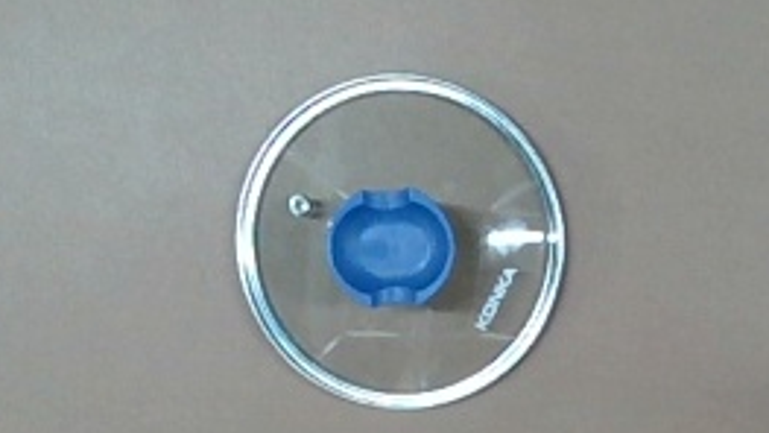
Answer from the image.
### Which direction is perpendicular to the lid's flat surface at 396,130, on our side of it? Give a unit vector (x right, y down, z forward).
[-0.13, 0.00, -0.99]

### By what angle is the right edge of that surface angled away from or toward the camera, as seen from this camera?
Toward by 7°.

